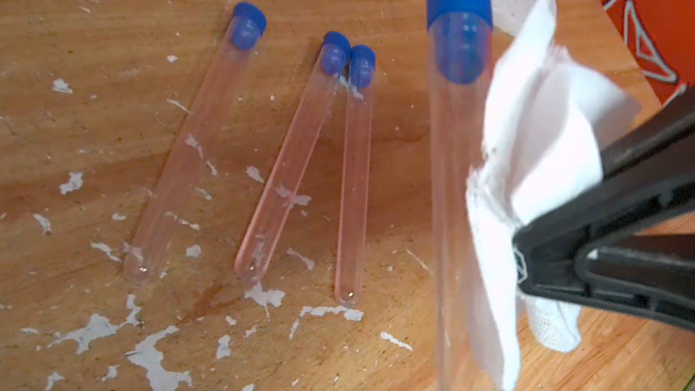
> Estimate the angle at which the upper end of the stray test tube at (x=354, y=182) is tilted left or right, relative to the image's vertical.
3° right
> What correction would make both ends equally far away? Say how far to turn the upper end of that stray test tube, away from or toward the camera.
Turn it 39° toward the camera
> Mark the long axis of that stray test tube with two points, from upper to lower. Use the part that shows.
(x=362, y=45) and (x=348, y=306)
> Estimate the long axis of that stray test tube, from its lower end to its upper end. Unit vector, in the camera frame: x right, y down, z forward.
x=0.07, y=-0.81, z=0.58
